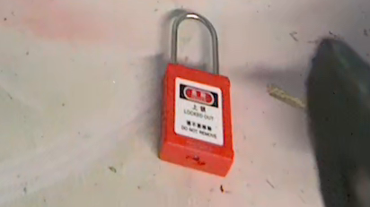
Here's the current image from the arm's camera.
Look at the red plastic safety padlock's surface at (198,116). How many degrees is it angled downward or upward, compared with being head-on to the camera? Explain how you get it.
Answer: Normal (right, down, forward): (0.23, -0.44, -0.87)
Result: 26 degrees up
